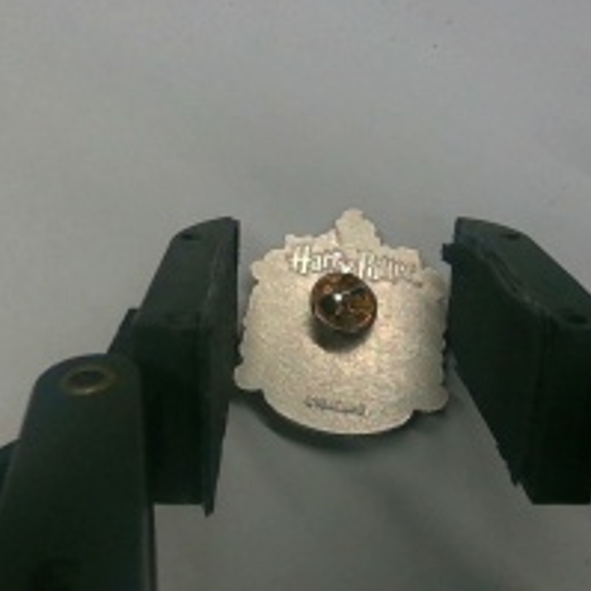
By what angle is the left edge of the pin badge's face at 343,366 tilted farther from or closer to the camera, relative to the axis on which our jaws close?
1° farther
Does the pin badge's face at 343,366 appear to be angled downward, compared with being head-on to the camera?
No
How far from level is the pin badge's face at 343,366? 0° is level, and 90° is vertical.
1°
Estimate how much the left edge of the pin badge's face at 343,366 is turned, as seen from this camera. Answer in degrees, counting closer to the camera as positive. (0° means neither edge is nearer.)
4
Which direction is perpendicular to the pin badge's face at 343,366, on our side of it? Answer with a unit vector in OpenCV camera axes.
x=0.00, y=-0.40, z=-0.92
